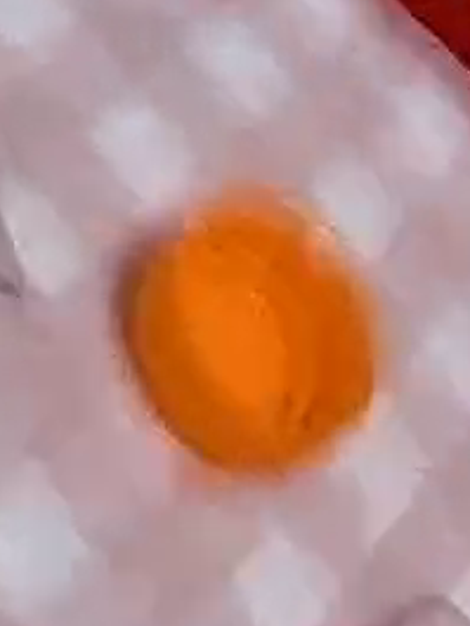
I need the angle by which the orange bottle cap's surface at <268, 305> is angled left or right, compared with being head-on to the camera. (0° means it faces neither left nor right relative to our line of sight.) 31 degrees right.
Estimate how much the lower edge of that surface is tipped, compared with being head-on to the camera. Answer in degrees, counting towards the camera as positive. 20
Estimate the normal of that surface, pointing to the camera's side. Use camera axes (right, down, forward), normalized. x=0.47, y=-0.30, z=-0.83
